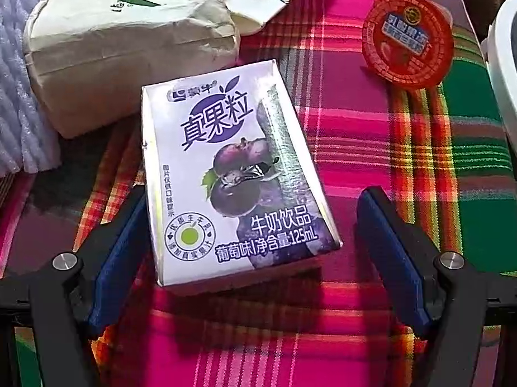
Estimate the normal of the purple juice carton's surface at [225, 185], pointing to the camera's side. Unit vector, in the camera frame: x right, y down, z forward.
[-0.06, -0.33, -0.94]
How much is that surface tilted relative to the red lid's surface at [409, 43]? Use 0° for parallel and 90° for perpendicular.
70 degrees.
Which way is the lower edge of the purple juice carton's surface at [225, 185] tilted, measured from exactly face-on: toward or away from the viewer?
Toward the viewer.
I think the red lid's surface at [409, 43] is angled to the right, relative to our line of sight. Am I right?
Nope.
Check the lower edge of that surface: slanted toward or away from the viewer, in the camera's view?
Away from the viewer.
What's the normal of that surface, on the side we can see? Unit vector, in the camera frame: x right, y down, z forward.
[-0.71, 0.51, -0.49]
